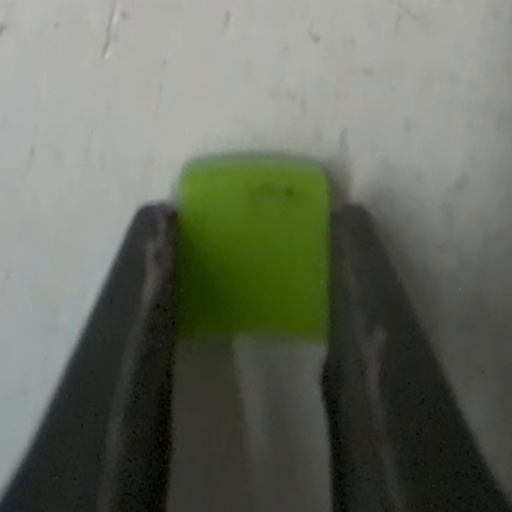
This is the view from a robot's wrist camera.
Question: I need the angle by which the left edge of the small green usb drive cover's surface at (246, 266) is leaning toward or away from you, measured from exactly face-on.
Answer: away by 2 degrees

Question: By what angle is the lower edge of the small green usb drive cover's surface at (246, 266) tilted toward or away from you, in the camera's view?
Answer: away by 18 degrees

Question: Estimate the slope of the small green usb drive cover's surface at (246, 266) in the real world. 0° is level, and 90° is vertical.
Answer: 5 degrees

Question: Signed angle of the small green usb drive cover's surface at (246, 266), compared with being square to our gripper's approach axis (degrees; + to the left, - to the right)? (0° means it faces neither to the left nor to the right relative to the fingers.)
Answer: 1

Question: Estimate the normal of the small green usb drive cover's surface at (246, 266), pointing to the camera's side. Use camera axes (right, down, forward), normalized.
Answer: [-0.02, 0.29, -0.96]

